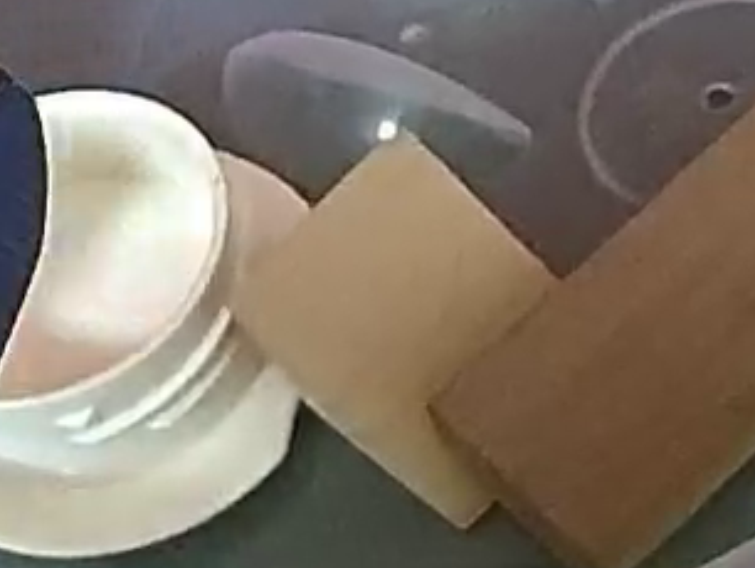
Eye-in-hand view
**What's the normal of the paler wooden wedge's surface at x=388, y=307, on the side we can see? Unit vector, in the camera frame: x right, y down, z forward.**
x=0.14, y=0.04, z=-0.99

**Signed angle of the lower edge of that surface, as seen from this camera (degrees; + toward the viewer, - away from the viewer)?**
-3

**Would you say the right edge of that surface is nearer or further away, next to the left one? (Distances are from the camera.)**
Further away

